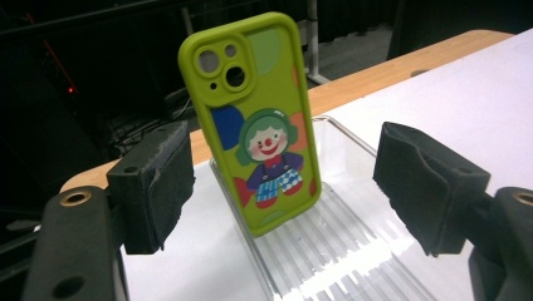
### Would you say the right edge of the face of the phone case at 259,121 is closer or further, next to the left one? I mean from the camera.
further

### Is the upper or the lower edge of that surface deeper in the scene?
lower

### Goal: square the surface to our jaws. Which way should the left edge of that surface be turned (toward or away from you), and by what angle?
turn it 26 degrees away from me

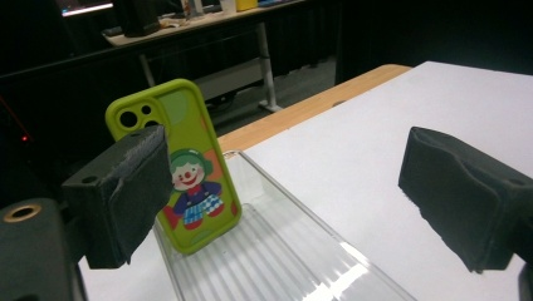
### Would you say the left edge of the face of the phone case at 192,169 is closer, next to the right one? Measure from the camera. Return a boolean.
true

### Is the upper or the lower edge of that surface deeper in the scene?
lower

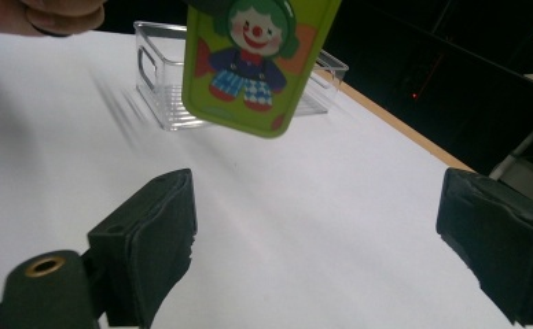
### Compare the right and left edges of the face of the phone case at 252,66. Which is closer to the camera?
right

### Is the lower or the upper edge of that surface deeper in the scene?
lower

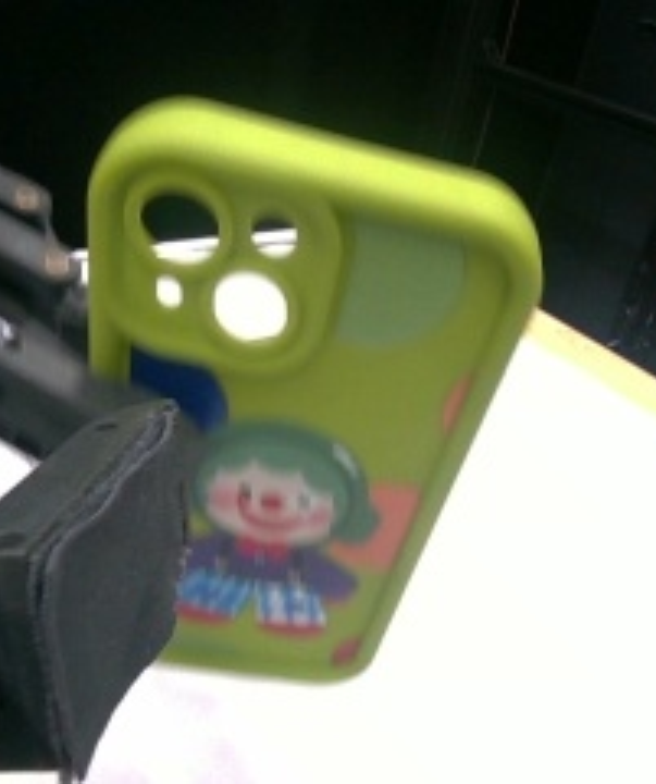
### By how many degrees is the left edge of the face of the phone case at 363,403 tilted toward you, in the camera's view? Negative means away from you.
-7

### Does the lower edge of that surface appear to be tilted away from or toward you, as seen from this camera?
away

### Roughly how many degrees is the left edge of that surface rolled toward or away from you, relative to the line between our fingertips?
3 degrees away

